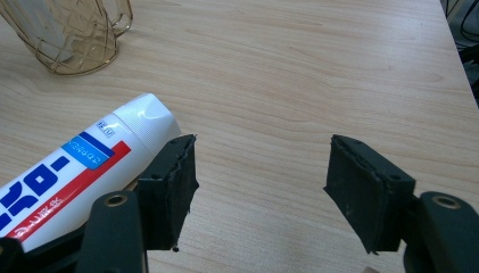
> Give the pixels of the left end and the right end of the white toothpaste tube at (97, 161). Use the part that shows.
(0, 236) and (165, 107)
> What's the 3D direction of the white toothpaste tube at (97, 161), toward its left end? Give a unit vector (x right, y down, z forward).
(-0.67, 0.65, -0.36)
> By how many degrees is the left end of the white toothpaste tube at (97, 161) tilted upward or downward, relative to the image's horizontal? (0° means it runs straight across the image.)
Down by 38°
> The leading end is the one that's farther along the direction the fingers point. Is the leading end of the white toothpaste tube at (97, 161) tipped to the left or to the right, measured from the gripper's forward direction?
Right
